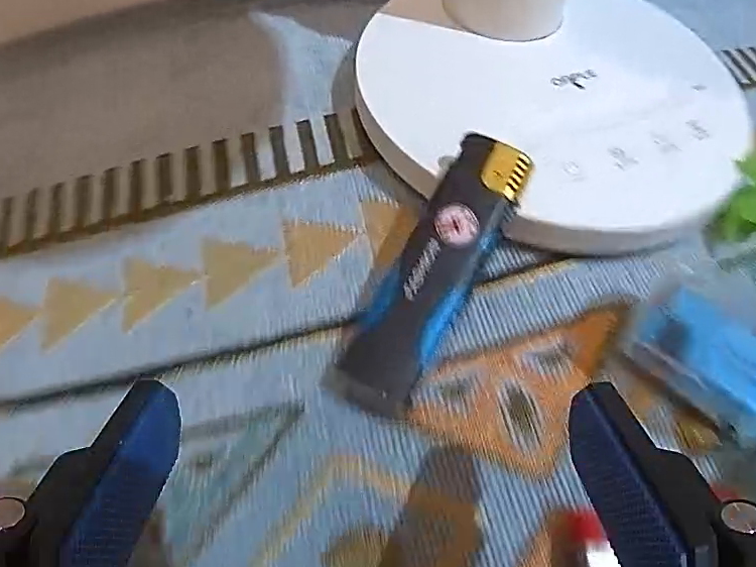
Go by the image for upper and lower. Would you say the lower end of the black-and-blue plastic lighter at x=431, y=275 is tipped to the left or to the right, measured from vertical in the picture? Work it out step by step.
Ends: lower x=359, y=408; upper x=500, y=140
Result: left
